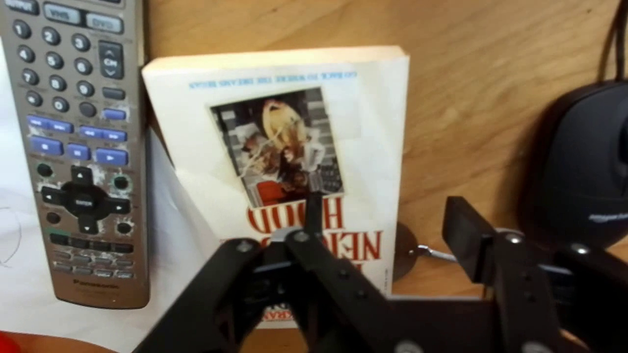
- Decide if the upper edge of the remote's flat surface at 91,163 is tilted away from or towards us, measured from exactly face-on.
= Towards us
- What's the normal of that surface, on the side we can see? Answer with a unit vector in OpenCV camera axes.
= x=0.03, y=0.51, z=-0.86
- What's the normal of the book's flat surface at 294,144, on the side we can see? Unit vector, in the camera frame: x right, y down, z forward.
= x=0.02, y=0.57, z=-0.82
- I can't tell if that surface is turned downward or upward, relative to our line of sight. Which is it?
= Downward
